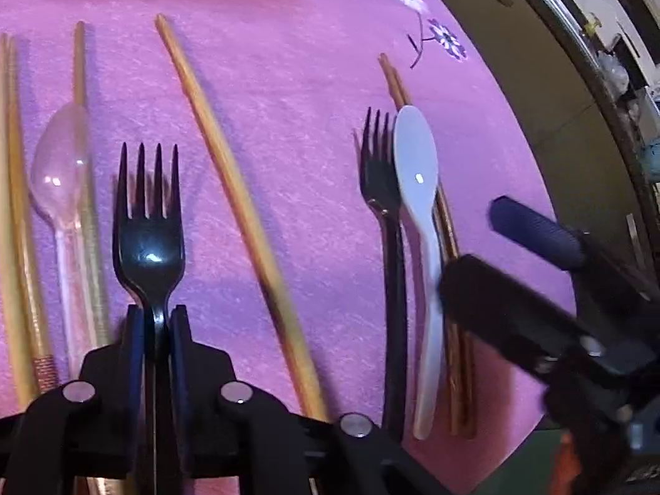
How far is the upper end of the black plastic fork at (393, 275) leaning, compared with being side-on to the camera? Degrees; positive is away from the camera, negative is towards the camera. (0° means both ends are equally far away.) 11
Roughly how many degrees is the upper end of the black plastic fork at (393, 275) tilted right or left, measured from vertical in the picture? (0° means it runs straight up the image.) 4° left
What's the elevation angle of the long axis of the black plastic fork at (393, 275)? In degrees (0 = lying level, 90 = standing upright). 2°
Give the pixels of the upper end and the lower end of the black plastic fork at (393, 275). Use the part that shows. (365, 109) and (391, 443)
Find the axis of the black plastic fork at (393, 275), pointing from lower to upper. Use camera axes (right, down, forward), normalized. x=-0.08, y=-0.97, z=0.24
